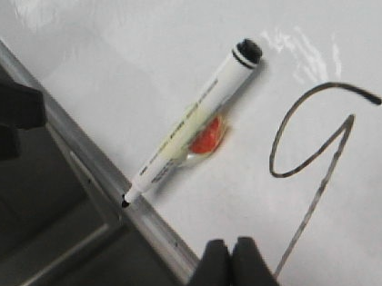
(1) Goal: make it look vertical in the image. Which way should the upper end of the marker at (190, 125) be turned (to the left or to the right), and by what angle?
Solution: turn it left by 39°
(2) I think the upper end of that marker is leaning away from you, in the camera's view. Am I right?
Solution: no
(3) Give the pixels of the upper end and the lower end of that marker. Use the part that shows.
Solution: (256, 44) and (124, 207)
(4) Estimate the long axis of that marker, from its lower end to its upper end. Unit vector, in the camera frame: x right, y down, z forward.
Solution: (0.56, -0.69, -0.46)
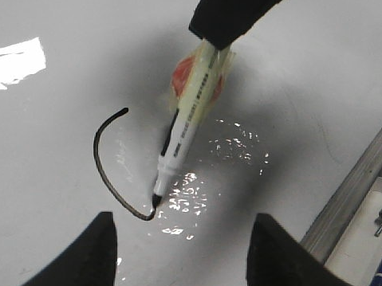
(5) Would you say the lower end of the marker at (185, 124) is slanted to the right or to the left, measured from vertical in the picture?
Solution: left
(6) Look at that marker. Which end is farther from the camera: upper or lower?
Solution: lower
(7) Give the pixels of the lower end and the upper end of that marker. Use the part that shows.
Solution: (153, 206) and (217, 41)
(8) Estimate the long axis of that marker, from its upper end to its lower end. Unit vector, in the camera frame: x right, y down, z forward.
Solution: (-0.36, 0.89, 0.27)
